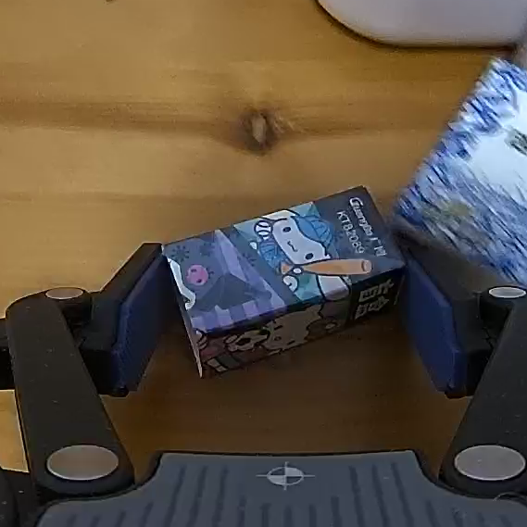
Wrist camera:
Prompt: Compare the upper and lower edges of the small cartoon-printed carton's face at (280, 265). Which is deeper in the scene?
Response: Upper.

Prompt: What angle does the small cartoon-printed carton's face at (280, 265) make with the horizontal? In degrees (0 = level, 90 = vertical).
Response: 2 degrees.

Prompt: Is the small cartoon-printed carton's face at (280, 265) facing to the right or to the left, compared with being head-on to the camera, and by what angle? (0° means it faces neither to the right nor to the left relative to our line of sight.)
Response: Right by 3 degrees.

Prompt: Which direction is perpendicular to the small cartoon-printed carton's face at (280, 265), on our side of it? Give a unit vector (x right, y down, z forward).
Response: (0.03, -0.45, -0.89)

